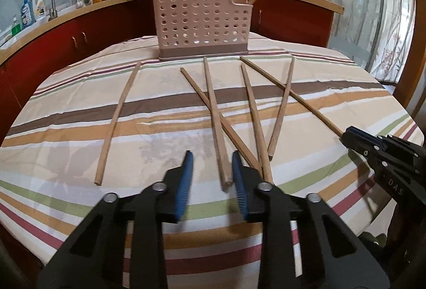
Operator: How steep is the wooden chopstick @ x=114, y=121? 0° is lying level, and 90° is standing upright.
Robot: 1 degree
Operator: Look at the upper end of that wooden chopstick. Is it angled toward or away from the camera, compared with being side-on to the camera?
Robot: away
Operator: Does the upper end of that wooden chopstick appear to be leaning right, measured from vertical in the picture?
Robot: yes
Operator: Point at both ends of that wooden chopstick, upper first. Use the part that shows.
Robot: x=140, y=60 and x=97, y=185
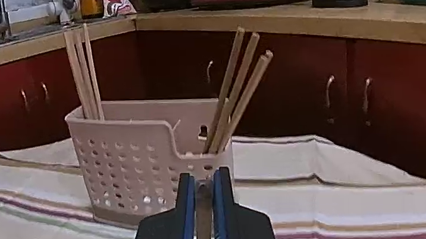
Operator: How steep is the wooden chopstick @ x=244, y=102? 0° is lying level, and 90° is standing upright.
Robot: 57 degrees
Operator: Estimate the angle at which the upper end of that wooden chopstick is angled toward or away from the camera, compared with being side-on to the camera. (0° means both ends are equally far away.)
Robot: toward by 41 degrees
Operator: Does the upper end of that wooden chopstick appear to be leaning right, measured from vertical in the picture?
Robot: yes
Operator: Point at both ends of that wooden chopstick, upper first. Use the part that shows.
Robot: x=269, y=50 and x=218, y=153
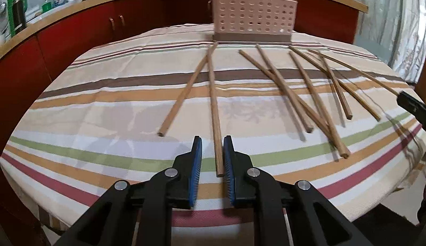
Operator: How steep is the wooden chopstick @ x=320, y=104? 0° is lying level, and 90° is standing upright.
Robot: 1 degree
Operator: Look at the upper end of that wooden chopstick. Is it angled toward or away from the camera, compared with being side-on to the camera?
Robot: away
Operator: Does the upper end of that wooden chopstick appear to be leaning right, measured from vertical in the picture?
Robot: no
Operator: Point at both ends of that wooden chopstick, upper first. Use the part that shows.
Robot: x=289, y=52 and x=343, y=160
